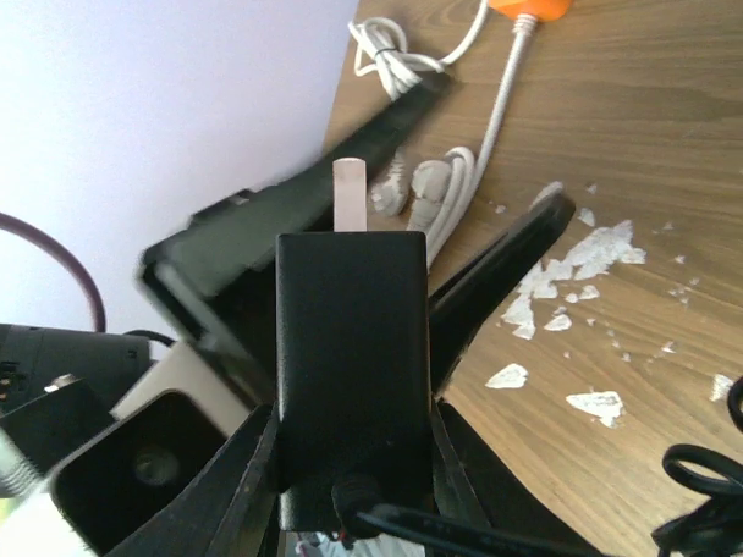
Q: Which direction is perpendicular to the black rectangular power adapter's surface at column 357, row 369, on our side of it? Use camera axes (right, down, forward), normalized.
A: [0.03, -0.07, -1.00]
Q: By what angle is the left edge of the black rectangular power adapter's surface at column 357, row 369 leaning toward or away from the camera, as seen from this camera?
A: 0 deg
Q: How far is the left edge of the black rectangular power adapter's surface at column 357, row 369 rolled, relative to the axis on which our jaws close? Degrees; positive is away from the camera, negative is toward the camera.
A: 0
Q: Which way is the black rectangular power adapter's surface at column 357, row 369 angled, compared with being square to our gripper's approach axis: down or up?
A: up
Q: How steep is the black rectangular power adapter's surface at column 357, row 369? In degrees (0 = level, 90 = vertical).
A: 62 deg
